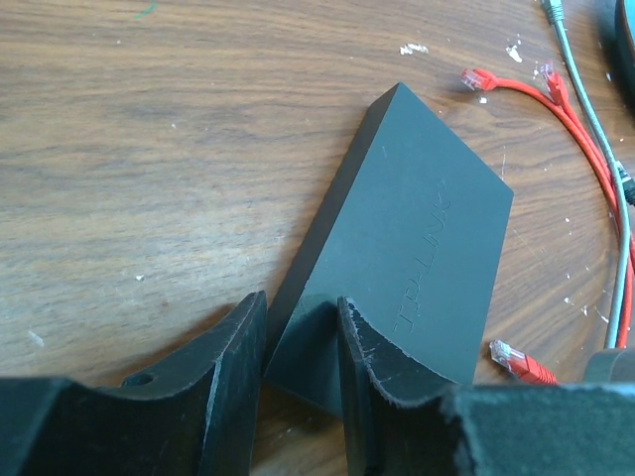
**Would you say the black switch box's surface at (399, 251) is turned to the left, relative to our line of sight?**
no

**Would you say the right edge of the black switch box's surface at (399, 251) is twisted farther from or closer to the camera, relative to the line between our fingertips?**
farther

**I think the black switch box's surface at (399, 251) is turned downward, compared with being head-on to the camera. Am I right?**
no

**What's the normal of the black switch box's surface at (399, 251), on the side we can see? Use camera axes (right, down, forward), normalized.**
x=0.49, y=-0.21, z=-0.85

